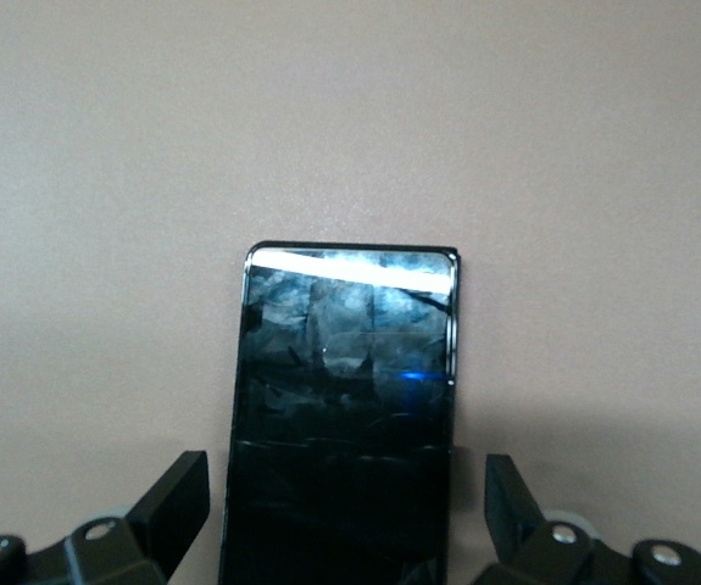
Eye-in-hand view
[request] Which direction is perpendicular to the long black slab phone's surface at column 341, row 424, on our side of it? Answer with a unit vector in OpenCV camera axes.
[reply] x=-0.14, y=-0.12, z=-0.98
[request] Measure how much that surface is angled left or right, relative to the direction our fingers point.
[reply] 5 deg left.
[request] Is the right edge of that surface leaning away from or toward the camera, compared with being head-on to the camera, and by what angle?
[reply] 9 deg toward.
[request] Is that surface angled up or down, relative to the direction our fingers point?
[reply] Up.
